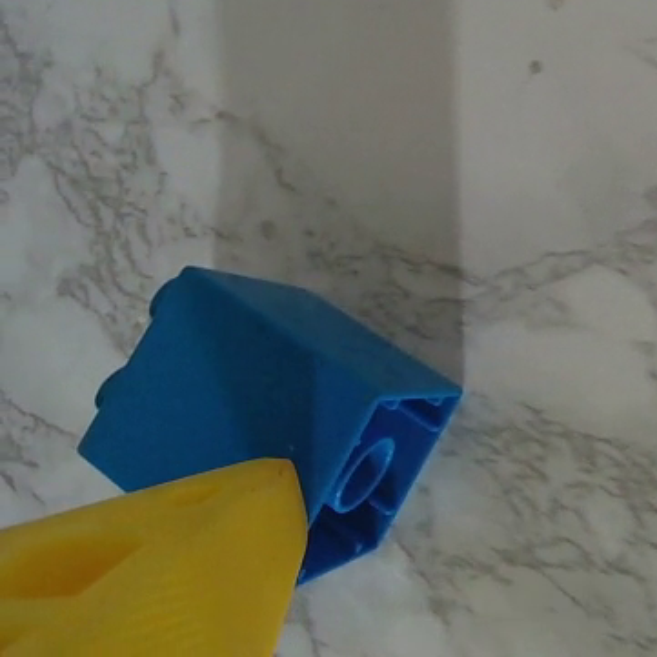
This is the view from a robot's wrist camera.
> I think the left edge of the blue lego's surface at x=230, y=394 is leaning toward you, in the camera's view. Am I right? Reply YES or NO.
NO
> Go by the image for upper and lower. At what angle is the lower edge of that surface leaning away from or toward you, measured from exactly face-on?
0 degrees.
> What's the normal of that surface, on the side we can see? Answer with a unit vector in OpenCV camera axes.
[-0.53, -0.07, -0.84]
